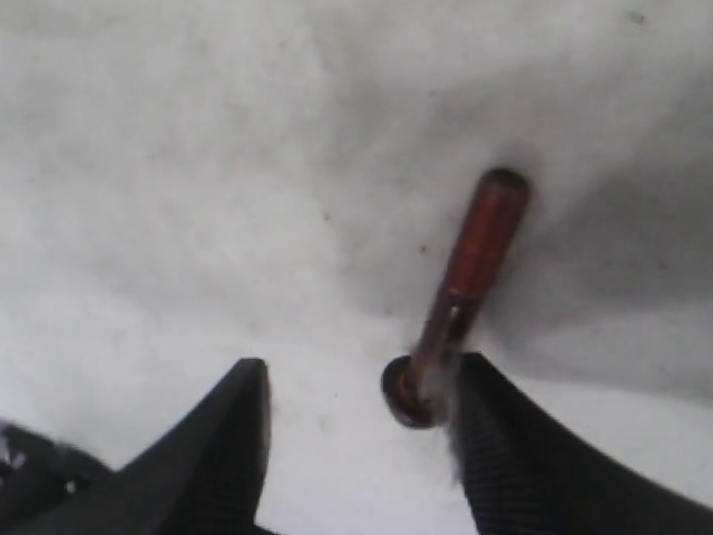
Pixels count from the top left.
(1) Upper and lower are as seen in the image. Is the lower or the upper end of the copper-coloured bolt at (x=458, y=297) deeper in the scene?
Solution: the lower end
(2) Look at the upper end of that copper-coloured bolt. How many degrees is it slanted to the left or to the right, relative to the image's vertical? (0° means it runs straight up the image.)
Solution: 26 degrees to the right
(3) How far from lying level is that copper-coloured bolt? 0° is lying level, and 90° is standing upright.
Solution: 5 degrees
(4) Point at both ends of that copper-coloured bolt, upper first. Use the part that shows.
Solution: (x=519, y=174) and (x=398, y=420)
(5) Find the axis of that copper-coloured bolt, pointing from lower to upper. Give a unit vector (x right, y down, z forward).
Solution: x=0.22, y=-0.71, z=-0.67
